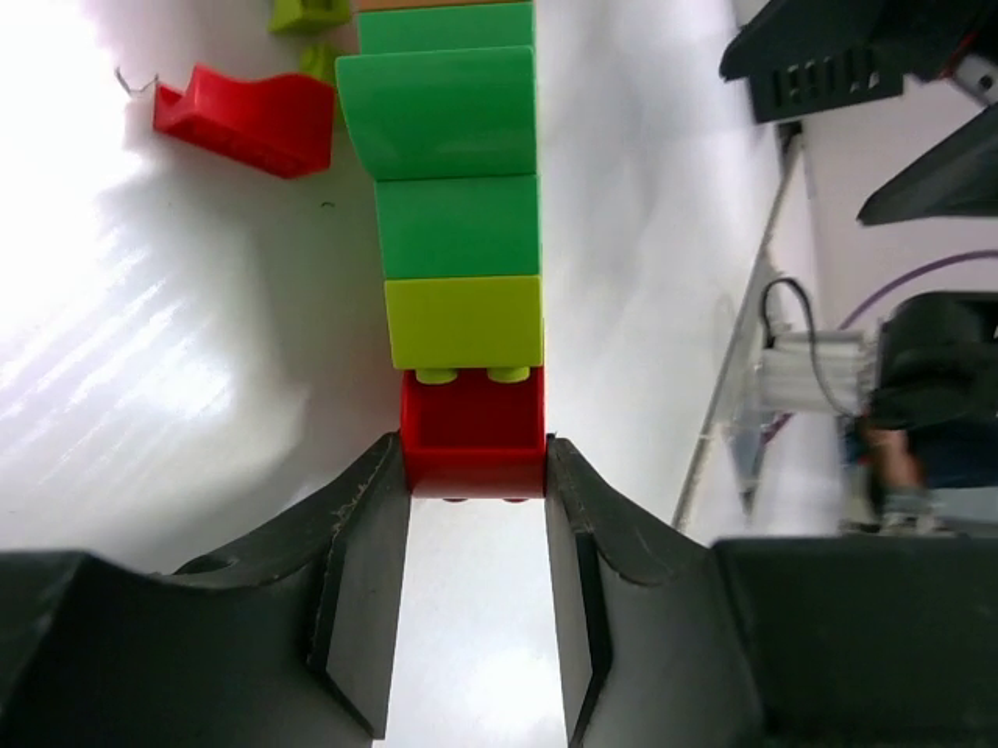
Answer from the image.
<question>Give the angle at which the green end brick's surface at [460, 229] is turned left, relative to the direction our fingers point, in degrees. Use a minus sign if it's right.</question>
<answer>3</answer>
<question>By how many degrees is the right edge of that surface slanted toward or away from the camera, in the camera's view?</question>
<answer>6° toward</answer>
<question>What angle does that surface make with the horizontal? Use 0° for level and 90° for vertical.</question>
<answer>58°</answer>
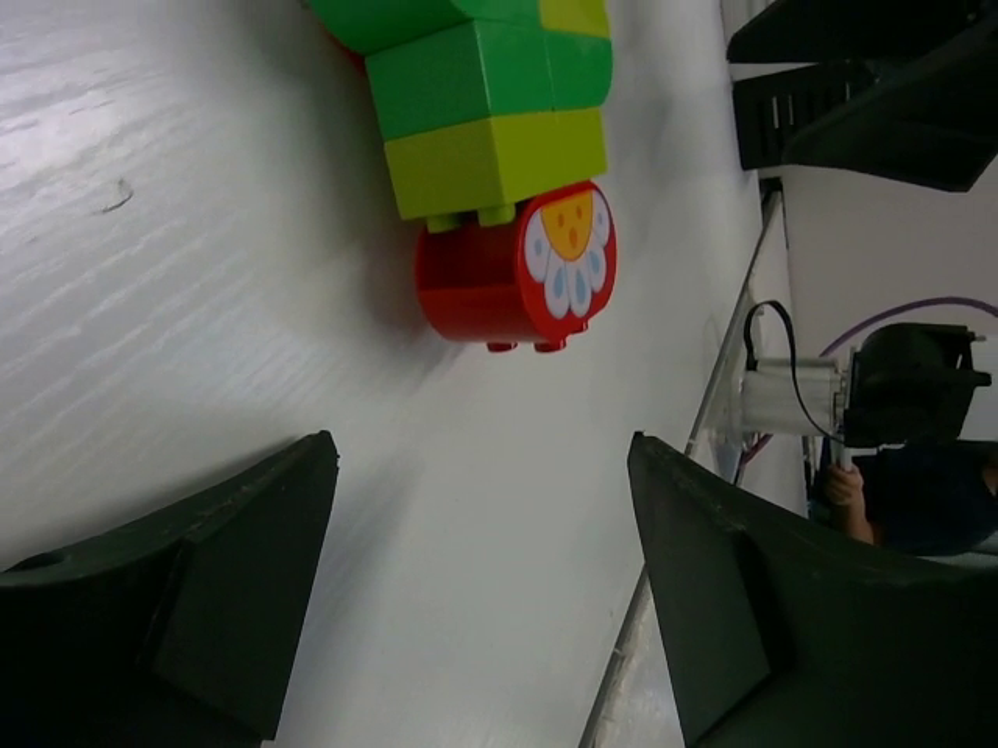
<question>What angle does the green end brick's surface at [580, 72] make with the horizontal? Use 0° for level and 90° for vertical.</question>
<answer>1°</answer>
